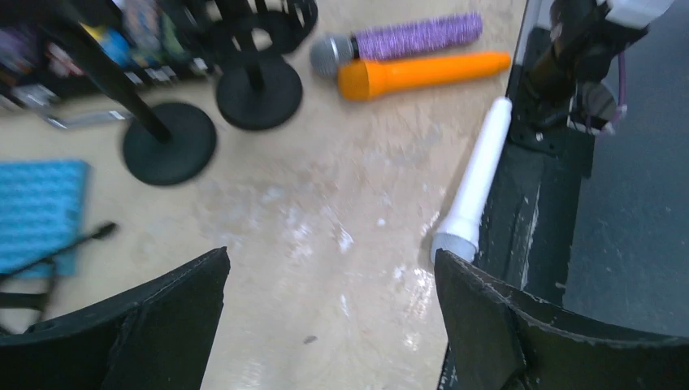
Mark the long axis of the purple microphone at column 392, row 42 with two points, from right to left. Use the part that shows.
column 482, row 26 and column 309, row 57
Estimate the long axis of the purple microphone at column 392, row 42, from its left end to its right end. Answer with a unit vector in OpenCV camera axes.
x=0.94, y=-0.27, z=0.23
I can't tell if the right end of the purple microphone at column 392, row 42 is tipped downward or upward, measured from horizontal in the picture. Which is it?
up
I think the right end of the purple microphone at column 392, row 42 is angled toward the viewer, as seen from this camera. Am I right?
no
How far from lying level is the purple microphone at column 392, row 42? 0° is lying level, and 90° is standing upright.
5°
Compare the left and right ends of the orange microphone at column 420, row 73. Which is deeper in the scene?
right
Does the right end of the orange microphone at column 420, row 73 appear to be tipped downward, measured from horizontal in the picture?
no
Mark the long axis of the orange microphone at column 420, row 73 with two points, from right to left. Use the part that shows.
column 510, row 60 and column 338, row 85
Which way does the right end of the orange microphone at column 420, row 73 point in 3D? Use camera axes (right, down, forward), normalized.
x=0.95, y=-0.22, z=0.24
